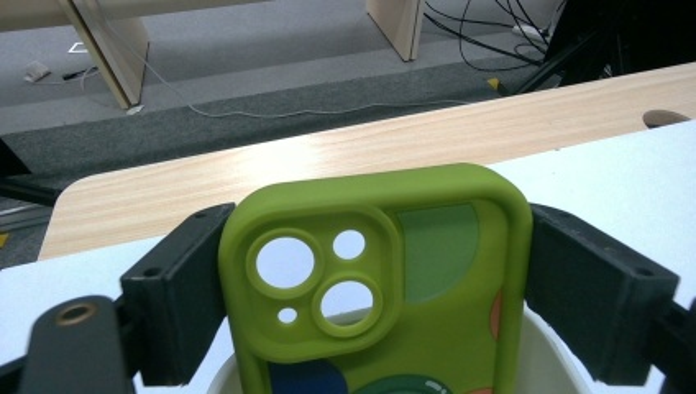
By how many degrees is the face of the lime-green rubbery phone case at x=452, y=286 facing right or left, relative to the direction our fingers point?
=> 5° right
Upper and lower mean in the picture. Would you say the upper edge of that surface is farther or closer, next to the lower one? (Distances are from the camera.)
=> closer
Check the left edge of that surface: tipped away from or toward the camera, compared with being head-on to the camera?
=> toward
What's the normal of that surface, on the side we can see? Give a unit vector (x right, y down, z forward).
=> [0.10, 0.29, -0.95]
